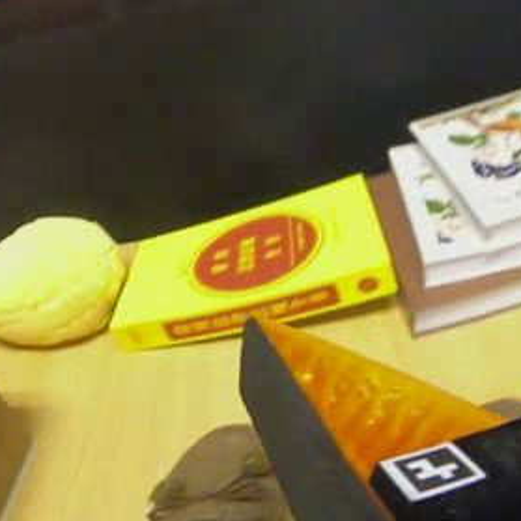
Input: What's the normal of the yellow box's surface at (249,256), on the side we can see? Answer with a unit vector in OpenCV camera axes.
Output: (-0.31, -0.73, -0.61)
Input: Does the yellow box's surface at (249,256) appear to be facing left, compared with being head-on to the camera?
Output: Yes
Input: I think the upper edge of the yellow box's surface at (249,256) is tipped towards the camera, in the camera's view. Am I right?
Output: No
